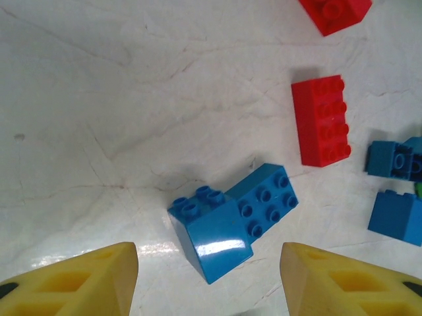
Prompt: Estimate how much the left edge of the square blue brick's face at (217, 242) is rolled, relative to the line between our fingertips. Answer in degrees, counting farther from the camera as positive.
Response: -25

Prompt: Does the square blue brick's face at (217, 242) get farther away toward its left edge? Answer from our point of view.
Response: No

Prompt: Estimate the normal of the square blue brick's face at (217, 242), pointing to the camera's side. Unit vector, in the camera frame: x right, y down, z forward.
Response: x=0.44, y=0.05, z=-0.90

